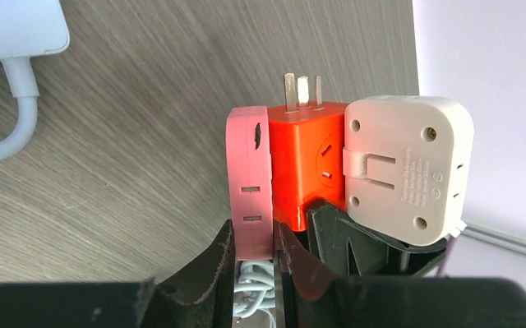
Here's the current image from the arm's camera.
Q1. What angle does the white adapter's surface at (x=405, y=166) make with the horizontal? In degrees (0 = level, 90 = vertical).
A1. 80 degrees

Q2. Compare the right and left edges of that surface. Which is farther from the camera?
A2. The left edge

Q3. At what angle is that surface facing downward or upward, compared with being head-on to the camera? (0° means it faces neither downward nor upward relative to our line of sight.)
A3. Downward by 16 degrees

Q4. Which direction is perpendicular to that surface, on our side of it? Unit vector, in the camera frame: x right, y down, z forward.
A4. (-0.80, 0.24, -0.55)

